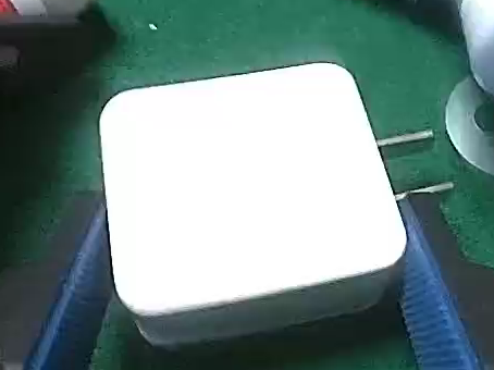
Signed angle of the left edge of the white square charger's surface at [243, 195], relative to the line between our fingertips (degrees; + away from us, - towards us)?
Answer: 1
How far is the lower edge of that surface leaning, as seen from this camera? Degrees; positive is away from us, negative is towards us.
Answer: -29
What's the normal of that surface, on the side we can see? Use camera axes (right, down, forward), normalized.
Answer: x=-0.01, y=-0.49, z=-0.87
